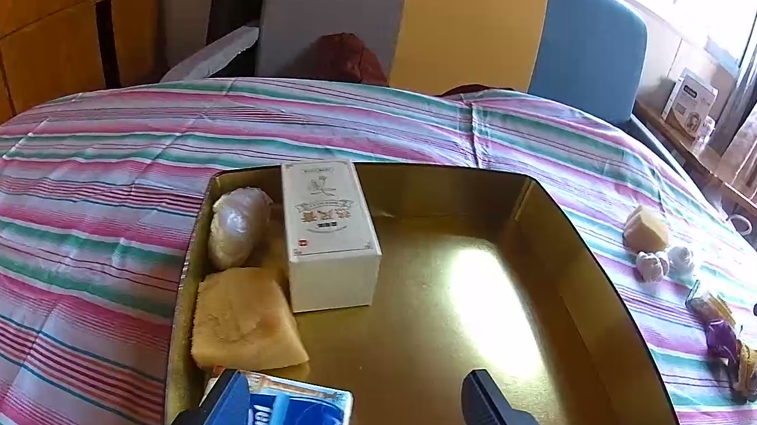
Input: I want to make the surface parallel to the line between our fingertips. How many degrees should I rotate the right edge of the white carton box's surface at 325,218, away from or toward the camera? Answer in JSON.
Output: {"turn": "toward", "degrees": 3}
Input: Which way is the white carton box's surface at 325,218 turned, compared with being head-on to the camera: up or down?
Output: Up
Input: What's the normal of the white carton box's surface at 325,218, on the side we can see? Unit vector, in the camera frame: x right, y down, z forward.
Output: (0.11, -0.73, -0.68)
